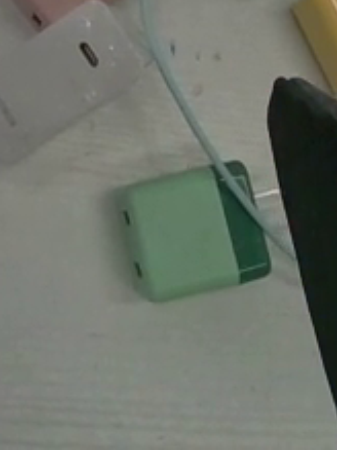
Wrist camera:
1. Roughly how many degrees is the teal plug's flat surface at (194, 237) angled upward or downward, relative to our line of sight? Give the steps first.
Normal (right, down, forward): x=0.22, y=0.00, z=-0.98
Result: 0 degrees.
